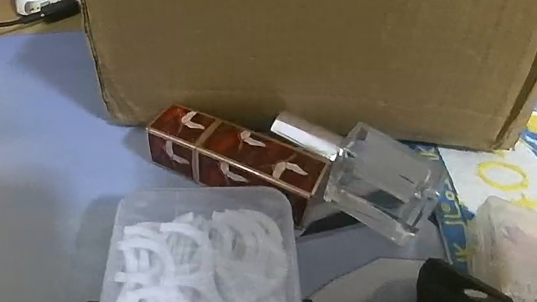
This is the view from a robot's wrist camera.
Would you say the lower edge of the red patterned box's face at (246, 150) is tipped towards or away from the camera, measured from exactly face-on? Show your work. Normal (right, down, forward): [0.08, -0.69, -0.72]
Result: Towards.
